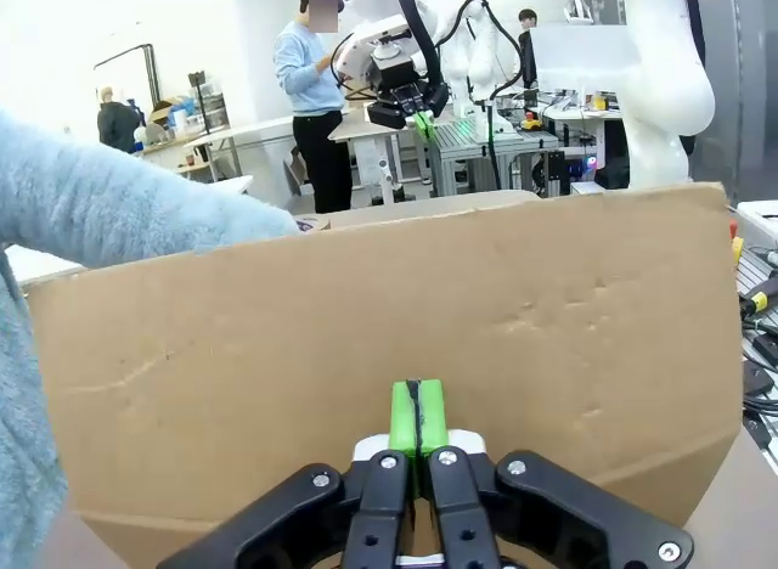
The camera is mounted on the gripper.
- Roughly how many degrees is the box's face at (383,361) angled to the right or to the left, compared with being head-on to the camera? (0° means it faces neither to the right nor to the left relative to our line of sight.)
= 3° to the left
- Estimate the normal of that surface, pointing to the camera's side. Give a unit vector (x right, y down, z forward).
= x=-0.04, y=-0.04, z=-1.00
